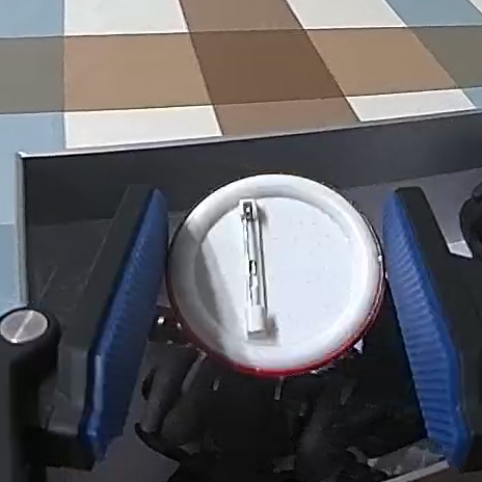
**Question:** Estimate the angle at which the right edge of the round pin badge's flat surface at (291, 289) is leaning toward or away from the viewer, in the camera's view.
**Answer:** Toward by 4°.

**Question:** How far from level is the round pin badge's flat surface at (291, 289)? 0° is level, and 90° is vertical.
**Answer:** 23°.

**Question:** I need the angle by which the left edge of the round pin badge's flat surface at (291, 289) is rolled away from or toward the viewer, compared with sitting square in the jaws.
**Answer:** Away by 6°.

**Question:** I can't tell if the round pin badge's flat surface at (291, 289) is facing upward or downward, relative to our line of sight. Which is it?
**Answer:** Up.

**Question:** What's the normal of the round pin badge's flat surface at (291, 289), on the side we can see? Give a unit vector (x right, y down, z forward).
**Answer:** (-0.13, -0.39, -0.91)

